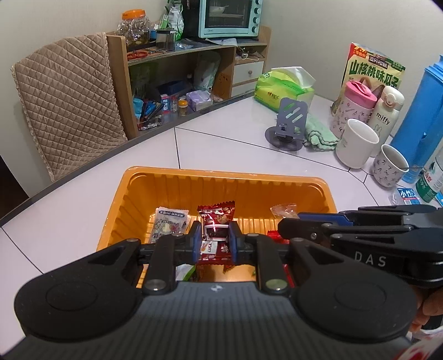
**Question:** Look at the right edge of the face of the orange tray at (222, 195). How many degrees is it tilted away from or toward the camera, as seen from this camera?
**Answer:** 1 degree away from the camera

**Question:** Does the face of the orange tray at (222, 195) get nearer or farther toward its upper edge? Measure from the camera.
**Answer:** nearer

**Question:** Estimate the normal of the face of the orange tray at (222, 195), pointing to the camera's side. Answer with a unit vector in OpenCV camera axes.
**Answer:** x=0.01, y=0.57, z=-0.82

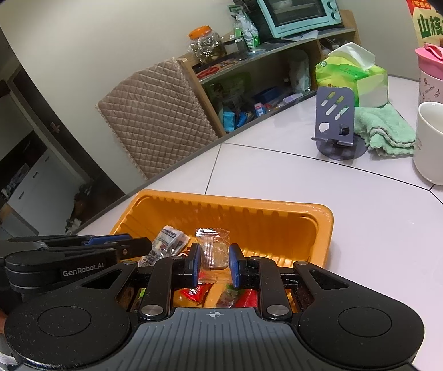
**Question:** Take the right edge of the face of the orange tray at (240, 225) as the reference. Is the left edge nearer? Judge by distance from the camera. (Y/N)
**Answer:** N

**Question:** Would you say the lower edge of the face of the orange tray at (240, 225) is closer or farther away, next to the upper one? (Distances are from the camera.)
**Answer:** farther away

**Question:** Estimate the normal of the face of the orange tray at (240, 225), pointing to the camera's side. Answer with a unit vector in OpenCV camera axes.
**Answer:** x=-0.50, y=0.56, z=-0.66

